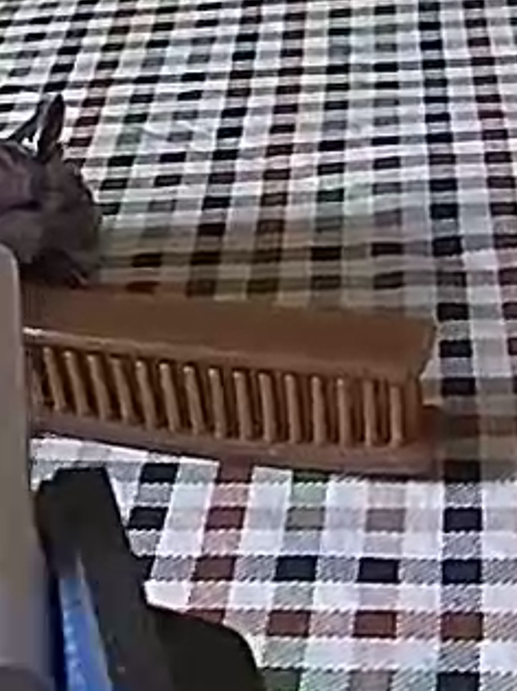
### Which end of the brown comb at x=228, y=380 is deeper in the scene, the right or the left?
Left

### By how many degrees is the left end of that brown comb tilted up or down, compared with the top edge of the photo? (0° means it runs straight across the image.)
Up by 7°

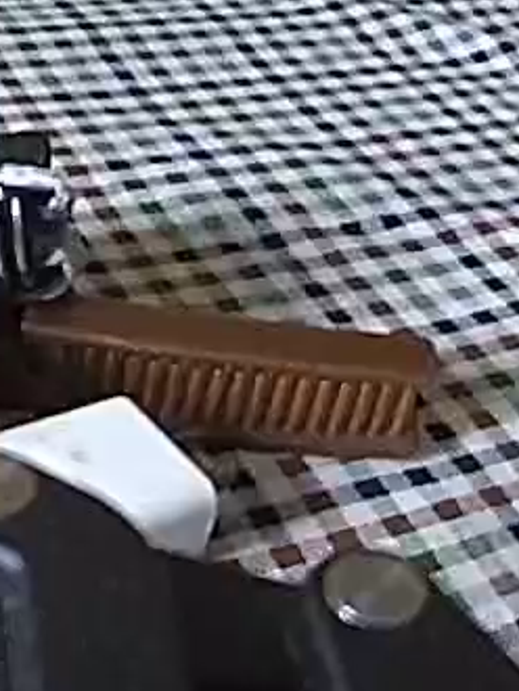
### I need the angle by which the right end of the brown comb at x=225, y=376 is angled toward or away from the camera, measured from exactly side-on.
Away by 9°

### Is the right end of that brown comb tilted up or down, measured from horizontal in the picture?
Down

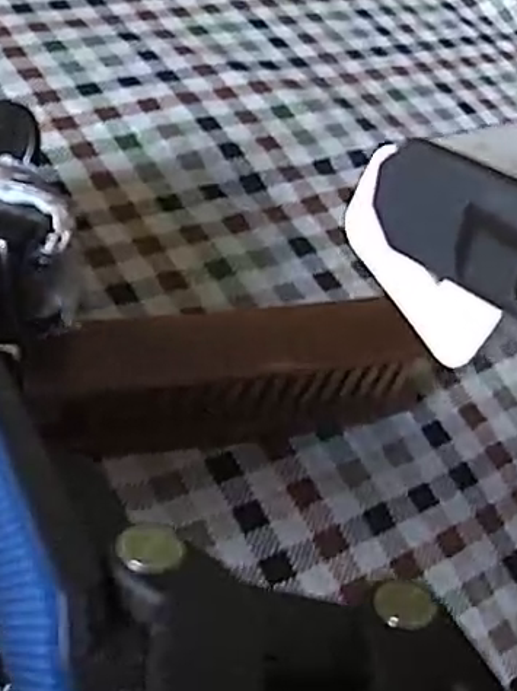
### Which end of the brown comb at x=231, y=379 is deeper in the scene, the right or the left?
Right

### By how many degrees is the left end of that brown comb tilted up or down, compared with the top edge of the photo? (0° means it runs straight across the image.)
Down by 6°

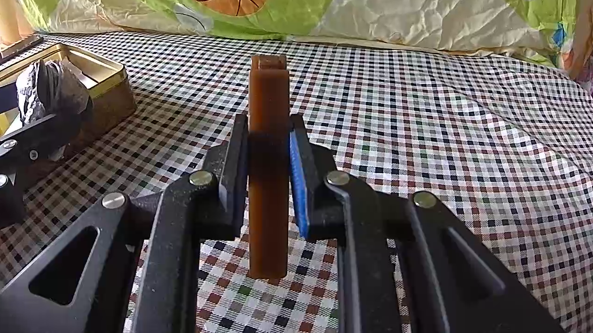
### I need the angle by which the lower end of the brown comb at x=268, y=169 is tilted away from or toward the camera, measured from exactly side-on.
Away by 9°

